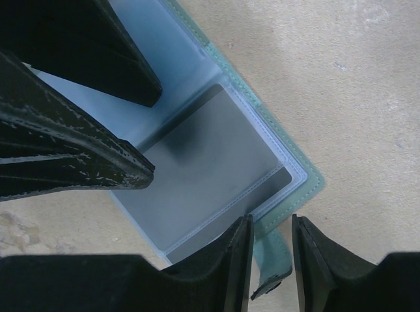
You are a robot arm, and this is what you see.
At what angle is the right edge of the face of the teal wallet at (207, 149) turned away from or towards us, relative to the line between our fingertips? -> Towards by 2 degrees.
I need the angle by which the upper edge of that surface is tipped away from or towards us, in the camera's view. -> Towards by 4 degrees.
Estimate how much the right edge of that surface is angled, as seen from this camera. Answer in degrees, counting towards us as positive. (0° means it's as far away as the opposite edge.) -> 15
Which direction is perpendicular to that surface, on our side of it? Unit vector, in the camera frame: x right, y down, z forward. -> x=-0.24, y=0.10, z=-0.97
